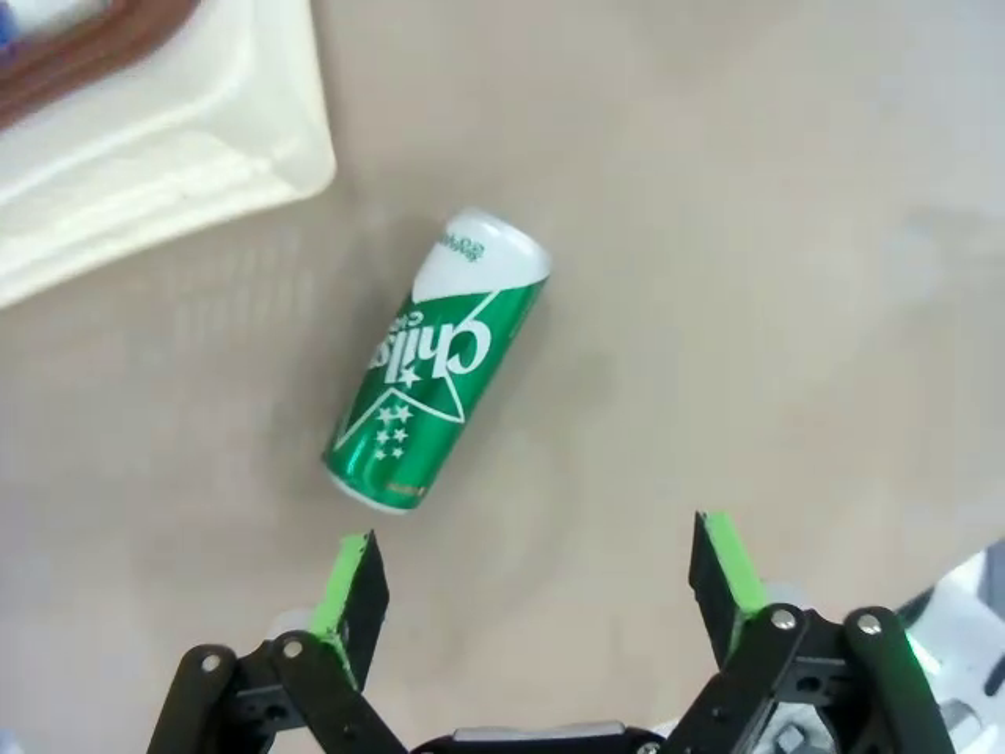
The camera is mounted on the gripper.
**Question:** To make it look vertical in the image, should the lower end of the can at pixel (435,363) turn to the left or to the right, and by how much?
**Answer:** Turn it 28° to the right

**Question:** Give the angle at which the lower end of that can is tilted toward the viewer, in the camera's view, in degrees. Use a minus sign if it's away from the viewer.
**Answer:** -7

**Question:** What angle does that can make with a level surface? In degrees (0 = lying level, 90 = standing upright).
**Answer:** 0°

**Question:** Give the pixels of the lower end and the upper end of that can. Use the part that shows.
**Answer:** (363,502) and (511,226)

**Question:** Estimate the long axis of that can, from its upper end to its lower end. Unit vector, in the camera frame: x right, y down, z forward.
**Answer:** x=-0.48, y=0.87, z=0.08

